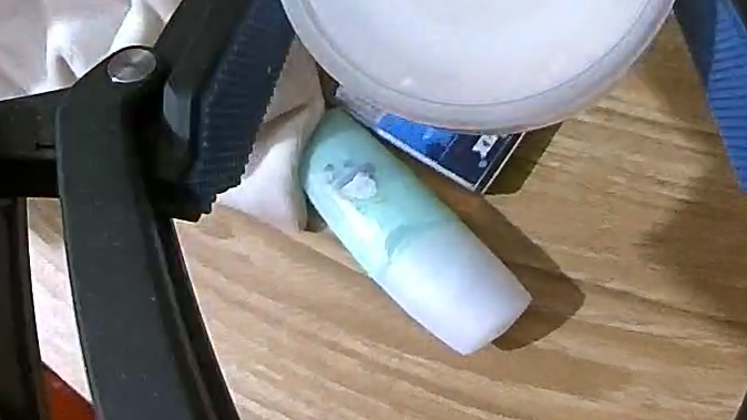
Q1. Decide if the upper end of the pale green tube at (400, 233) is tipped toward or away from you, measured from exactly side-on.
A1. Away

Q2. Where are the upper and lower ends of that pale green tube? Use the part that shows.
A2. (305, 125) and (502, 333)

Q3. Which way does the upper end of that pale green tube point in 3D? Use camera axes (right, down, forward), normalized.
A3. (-0.59, -0.72, 0.36)

